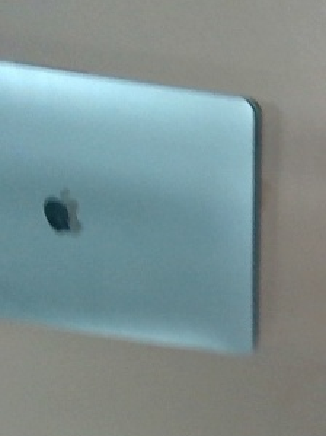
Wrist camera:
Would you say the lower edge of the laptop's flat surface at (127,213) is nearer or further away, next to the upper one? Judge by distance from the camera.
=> further away
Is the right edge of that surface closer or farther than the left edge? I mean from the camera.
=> closer
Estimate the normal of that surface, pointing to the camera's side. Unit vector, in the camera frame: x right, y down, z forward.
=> (-0.49, 0.27, -0.83)
